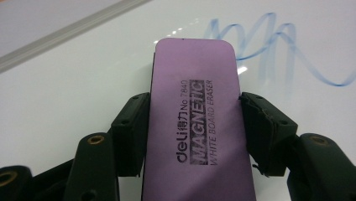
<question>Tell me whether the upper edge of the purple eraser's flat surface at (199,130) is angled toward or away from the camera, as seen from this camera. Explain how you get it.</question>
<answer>Normal (right, down, forward): (0.04, -0.43, -0.90)
Result: Away.</answer>
